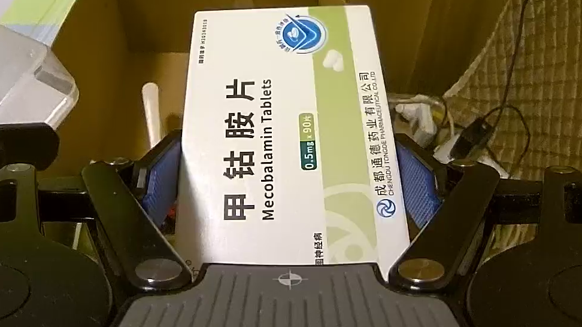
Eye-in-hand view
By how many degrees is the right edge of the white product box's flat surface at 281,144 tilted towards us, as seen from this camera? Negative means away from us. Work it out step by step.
Normal (right, down, forward): (-0.02, -0.36, -0.93)
Result: 3
